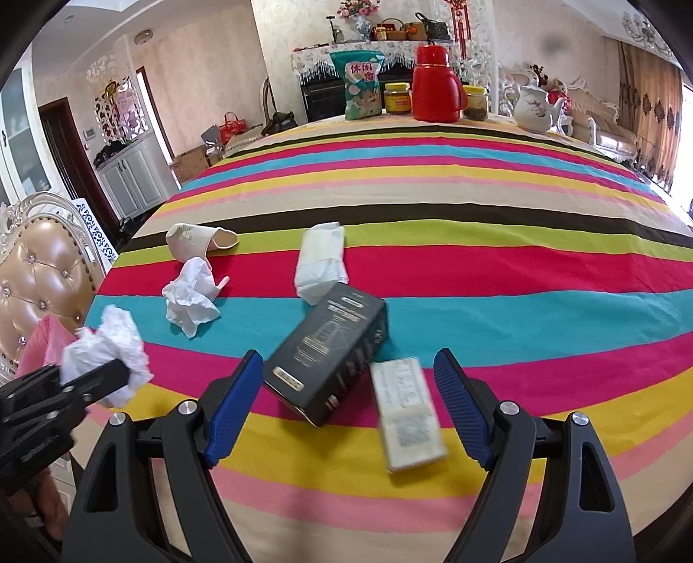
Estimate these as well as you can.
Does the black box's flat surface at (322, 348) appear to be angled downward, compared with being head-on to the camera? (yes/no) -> No.
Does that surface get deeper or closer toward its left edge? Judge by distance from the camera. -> Deeper.
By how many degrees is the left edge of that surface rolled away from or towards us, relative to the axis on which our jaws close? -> 8° away.
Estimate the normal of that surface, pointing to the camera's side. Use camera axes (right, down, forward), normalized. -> x=-0.14, y=-0.69, z=-0.71
